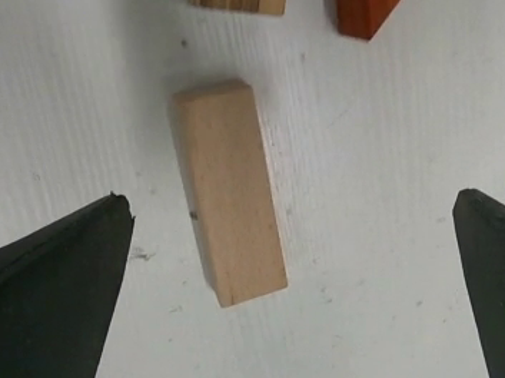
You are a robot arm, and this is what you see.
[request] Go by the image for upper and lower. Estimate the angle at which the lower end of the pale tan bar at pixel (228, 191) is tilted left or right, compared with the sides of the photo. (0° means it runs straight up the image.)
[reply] 12° right
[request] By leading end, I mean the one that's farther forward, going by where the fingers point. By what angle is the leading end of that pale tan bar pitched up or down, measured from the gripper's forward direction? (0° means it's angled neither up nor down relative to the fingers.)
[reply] 57° up
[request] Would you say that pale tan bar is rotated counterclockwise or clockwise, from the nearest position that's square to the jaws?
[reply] counterclockwise
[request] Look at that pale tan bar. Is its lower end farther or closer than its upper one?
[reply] farther
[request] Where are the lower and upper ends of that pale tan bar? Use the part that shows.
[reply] (250, 301) and (206, 83)
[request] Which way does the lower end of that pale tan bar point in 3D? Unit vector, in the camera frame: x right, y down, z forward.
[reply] [0.18, 0.92, 0.36]
